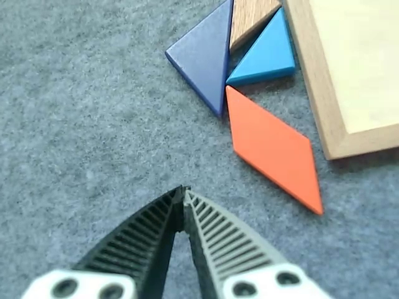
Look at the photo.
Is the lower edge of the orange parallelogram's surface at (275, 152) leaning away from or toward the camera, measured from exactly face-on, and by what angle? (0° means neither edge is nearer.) 8° toward the camera.
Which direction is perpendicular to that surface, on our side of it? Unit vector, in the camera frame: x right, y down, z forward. [-0.21, -0.14, -0.97]
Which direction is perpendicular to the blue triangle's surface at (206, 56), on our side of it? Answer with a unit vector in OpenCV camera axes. [-0.20, -0.14, -0.97]
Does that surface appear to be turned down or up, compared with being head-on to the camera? Up.
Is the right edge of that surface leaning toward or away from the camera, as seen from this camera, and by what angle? 11° toward the camera.
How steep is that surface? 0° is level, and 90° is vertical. 1°.
